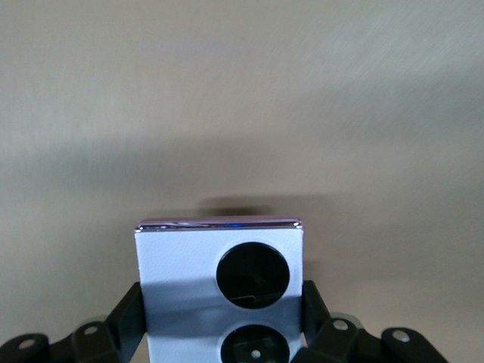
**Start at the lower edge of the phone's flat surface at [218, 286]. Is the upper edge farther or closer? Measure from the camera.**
closer

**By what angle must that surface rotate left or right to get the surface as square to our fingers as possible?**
turn it right by 3°

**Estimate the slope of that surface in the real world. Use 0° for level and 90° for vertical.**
3°

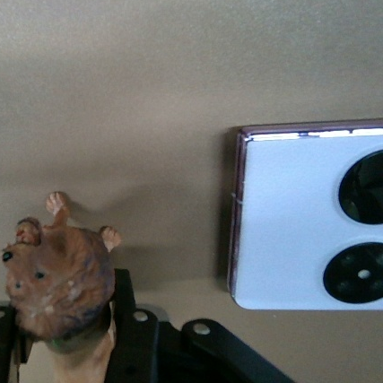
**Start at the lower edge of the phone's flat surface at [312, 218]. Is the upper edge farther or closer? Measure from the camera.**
closer

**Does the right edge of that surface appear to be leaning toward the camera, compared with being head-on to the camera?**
no

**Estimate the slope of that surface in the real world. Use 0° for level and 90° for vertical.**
3°

